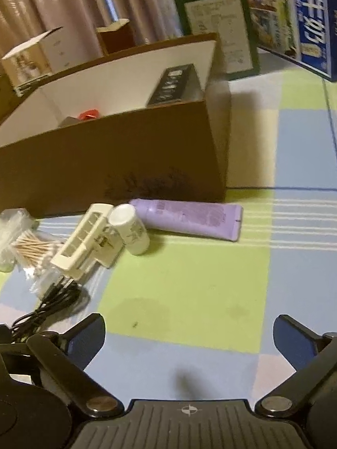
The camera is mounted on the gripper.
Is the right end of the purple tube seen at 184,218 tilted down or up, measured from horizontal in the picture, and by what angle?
7° down
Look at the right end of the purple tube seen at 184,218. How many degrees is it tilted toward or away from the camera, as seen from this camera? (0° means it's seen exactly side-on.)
7° toward the camera
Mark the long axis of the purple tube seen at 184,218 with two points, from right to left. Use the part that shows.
240,226 and 128,211
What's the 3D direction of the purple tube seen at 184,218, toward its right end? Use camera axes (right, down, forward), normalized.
(0.98, 0.13, -0.17)
